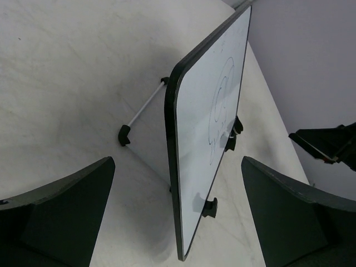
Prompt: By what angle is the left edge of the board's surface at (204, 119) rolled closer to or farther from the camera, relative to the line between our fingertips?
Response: 68° closer

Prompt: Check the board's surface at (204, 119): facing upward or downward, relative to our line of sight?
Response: down

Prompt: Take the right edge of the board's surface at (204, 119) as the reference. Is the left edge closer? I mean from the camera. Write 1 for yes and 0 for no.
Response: 1

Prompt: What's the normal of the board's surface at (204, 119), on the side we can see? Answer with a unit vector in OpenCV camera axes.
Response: x=0.93, y=0.20, z=-0.32

